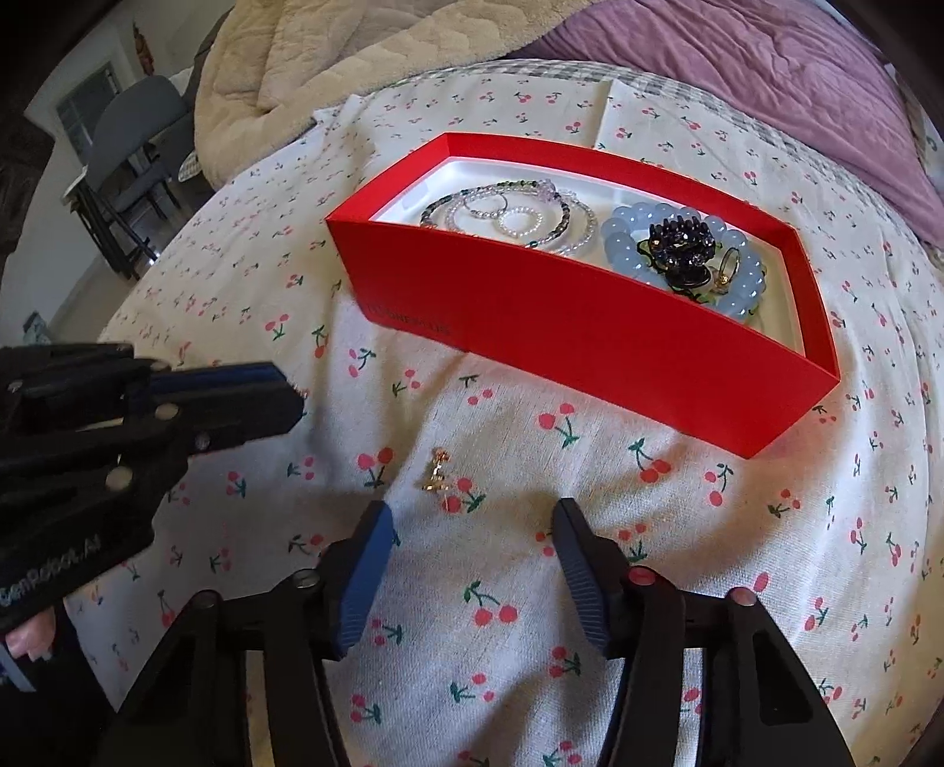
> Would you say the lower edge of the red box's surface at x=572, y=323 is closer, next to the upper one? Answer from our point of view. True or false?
False
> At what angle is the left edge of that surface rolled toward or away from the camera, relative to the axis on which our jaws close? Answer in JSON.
{"direction": "away", "degrees": 26}
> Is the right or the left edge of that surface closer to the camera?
The right edge
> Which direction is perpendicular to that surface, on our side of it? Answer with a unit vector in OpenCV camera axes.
[-0.45, 0.75, -0.49]
